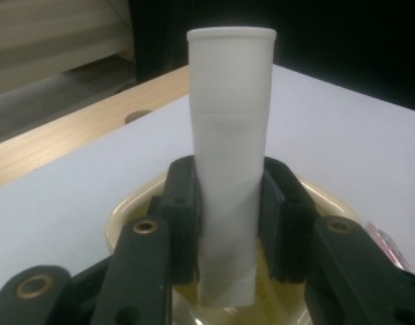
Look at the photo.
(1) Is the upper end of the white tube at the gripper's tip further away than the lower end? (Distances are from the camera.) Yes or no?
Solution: No.
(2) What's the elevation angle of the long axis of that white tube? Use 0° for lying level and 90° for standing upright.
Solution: 65 degrees.
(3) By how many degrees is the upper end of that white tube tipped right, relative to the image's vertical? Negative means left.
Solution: 2
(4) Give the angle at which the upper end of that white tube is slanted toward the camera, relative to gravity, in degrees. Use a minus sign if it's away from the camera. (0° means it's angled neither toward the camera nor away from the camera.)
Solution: -24
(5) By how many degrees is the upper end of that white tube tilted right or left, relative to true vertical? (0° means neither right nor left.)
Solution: 7 degrees left.
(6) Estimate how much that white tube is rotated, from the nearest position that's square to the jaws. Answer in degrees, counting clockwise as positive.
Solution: 0
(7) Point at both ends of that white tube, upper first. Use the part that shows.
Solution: (x=234, y=27) and (x=226, y=307)
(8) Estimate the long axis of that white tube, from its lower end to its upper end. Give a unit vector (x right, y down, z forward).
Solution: [0.01, -0.96, -0.28]
